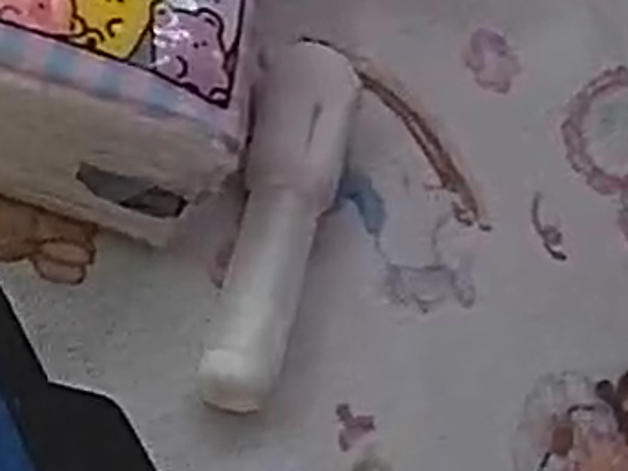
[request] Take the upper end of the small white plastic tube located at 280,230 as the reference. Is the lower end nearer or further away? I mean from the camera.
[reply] nearer
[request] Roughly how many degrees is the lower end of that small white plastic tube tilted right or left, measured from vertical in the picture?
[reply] left by 14 degrees
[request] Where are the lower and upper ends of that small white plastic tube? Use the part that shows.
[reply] 228,412 and 320,44
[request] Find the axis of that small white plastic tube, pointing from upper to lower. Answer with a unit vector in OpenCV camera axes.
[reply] x=-0.19, y=0.84, z=-0.51
